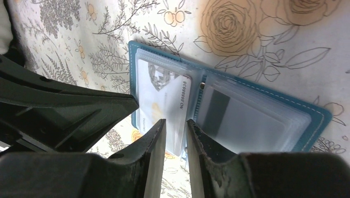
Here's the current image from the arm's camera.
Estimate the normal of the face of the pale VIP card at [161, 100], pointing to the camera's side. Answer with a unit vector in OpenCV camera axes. x=-0.58, y=0.38, z=-0.72
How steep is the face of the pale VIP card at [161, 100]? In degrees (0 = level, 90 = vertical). 2°
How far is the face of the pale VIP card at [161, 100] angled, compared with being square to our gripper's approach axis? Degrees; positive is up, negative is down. 22
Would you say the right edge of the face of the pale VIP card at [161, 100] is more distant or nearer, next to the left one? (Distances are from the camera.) Nearer
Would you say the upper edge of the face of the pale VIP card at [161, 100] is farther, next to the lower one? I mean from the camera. No
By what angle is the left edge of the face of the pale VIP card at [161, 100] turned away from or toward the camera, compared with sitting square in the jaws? Away by 34°
